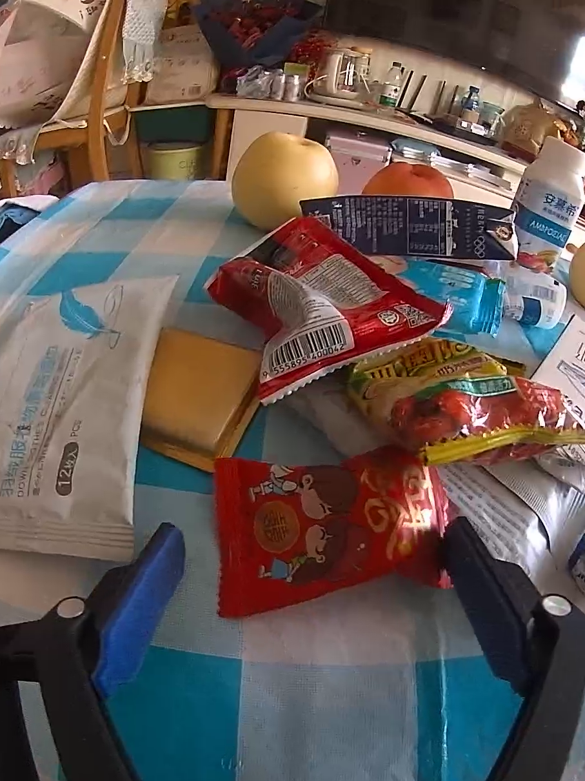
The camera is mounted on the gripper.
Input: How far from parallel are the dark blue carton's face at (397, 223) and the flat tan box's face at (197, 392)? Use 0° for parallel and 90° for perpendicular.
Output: 61 degrees
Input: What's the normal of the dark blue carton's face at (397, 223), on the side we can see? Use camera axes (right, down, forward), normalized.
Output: (-0.21, 0.29, -0.93)
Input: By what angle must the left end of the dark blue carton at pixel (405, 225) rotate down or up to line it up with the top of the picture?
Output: turn it down by 7 degrees
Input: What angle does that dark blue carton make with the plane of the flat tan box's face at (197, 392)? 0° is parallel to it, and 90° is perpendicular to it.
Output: 12 degrees
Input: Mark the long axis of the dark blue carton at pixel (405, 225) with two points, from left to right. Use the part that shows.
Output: (299, 217) and (509, 242)
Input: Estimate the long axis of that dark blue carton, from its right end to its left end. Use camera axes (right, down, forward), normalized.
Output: (-0.97, -0.11, 0.20)
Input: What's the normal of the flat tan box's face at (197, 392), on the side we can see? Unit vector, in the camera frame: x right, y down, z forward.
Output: (0.13, -0.65, -0.75)
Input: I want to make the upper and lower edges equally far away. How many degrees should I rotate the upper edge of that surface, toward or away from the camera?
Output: turn it toward the camera by 41 degrees
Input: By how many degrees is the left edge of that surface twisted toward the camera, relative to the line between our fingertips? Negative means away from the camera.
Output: 9
